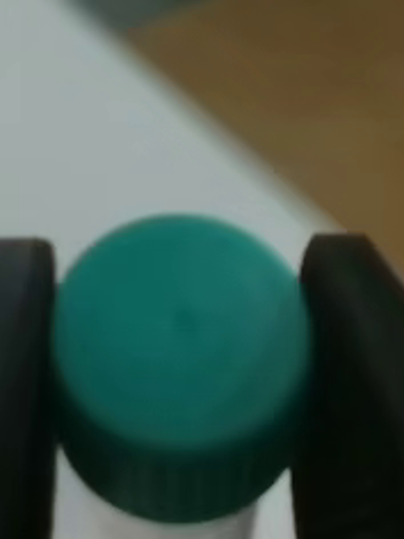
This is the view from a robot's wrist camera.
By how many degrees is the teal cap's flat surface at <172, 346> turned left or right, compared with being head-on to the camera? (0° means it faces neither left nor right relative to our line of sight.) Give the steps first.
Normal (right, down, forward): [0.07, -0.53, -0.84]
Result: 4 degrees right
